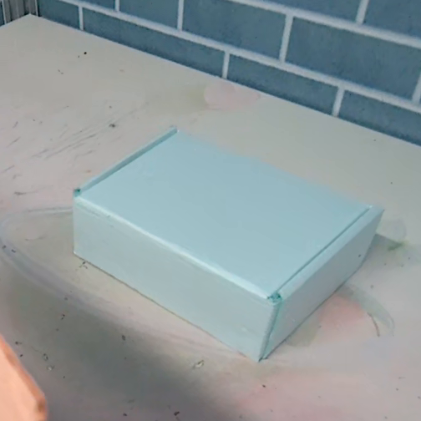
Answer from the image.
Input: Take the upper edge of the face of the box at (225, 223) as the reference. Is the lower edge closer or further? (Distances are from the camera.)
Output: Closer
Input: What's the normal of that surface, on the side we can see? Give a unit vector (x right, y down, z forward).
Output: (0.09, -0.84, -0.54)
